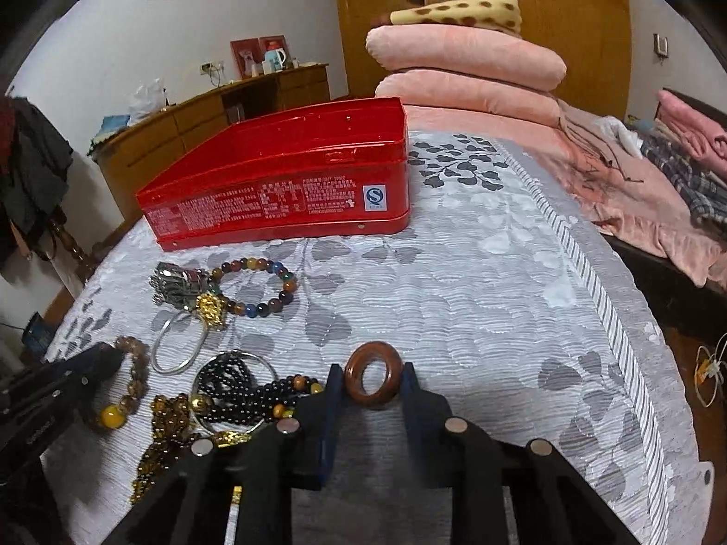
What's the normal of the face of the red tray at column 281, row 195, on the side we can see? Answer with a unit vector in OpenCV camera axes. [-0.10, 0.67, -0.73]
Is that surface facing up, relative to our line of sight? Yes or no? No
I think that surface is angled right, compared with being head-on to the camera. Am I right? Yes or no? No
